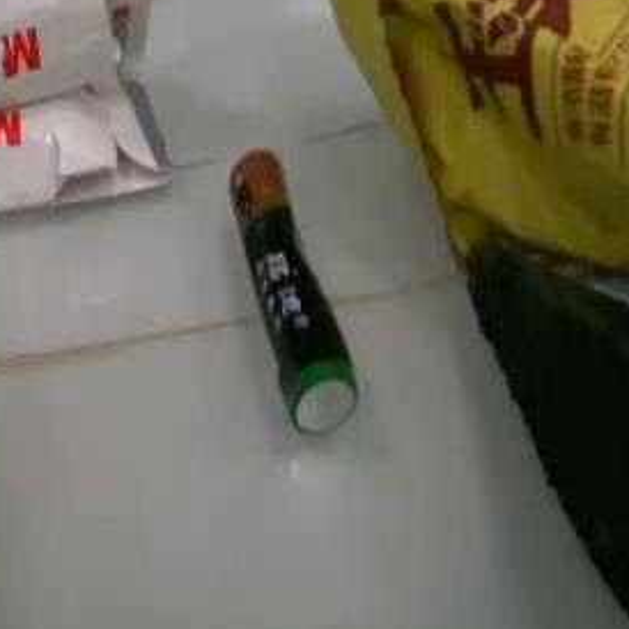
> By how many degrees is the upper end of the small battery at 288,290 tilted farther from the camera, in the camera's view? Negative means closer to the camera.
45
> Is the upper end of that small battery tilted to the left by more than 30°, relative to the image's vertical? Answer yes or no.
no
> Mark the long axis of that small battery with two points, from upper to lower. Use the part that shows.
243,155 and 333,429
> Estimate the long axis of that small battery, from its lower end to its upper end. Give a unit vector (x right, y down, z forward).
x=-0.30, y=-0.68, z=0.67
